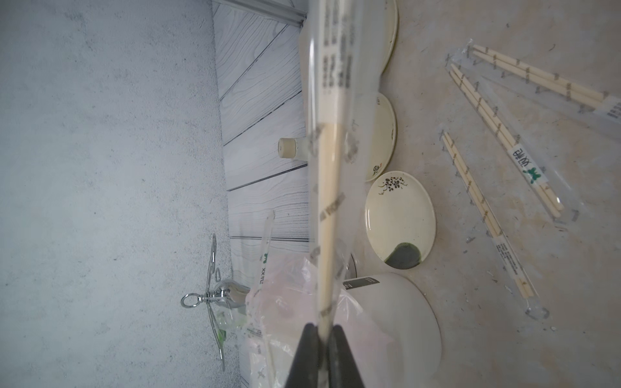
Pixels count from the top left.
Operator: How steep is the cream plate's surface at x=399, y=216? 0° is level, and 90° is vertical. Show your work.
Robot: Normal (right, down, forward): [-0.89, 0.04, -0.46]
Up: [-0.89, 0.03, -0.45]
Result: 0°.
